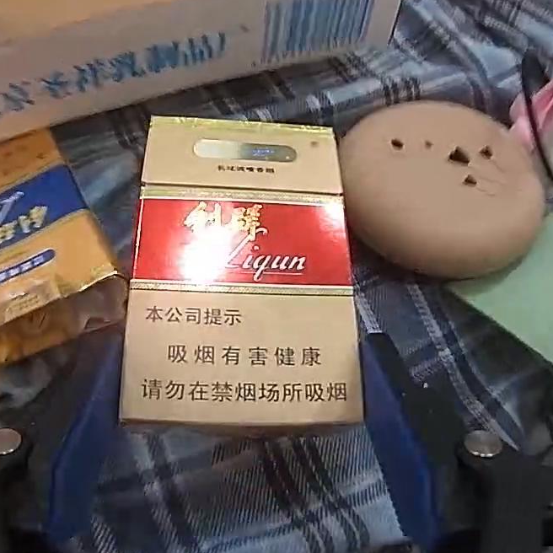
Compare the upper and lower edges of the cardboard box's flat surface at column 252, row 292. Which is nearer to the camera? Lower
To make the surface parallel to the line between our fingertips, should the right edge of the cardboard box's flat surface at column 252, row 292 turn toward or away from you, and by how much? Turn it 3 degrees toward me
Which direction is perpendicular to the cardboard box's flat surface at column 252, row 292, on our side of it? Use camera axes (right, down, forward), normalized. x=0.13, y=-0.46, z=-0.88
